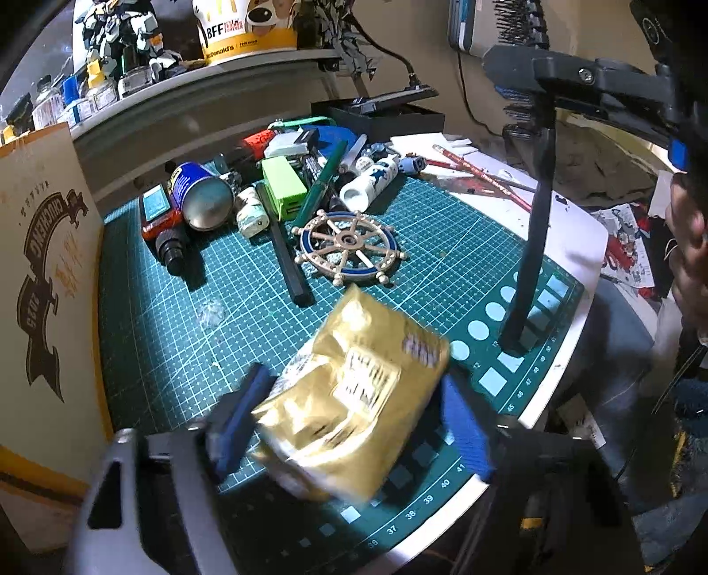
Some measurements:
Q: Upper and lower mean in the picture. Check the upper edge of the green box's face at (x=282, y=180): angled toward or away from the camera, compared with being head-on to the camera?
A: away
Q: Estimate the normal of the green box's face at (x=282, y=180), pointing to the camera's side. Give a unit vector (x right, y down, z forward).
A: (0.00, -0.66, -0.75)
